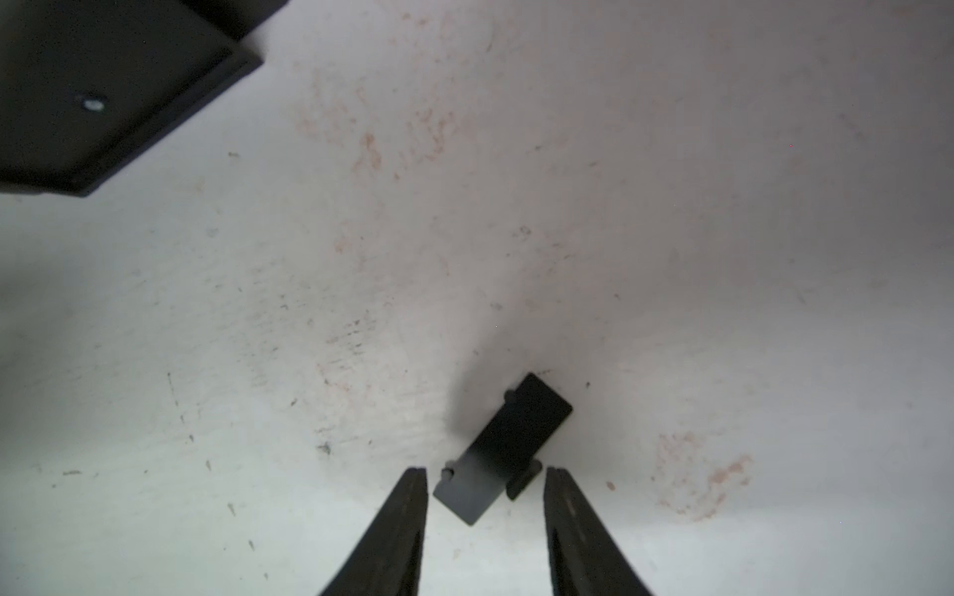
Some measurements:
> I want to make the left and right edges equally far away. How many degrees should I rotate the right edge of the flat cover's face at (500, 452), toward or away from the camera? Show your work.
Normal (right, down, forward): x=-0.16, y=0.17, z=-0.97
Result: Turn it away from the camera by 7°.
